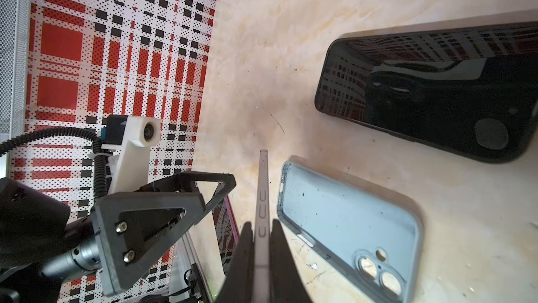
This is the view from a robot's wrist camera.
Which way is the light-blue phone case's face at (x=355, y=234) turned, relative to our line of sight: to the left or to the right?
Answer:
Left
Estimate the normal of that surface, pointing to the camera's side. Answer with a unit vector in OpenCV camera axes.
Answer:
x=-0.80, y=-0.02, z=-0.60
